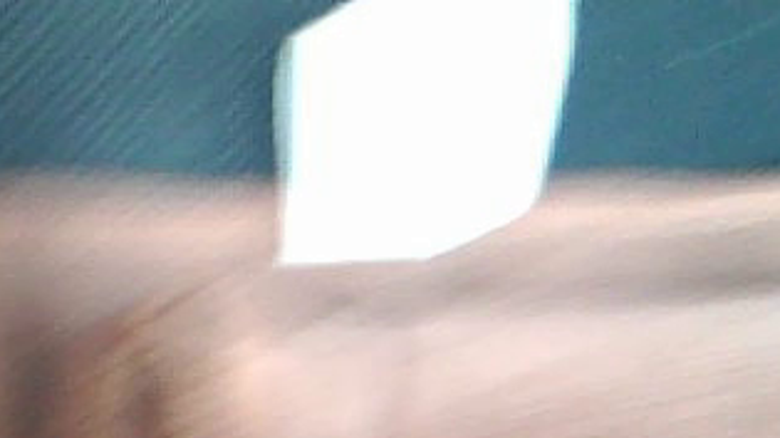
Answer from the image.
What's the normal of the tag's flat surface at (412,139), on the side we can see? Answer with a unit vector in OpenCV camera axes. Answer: [0.50, -0.21, -0.84]
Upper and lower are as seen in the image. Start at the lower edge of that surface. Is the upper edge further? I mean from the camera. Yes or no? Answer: yes
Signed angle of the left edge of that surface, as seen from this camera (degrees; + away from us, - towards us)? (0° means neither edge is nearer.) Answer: -32
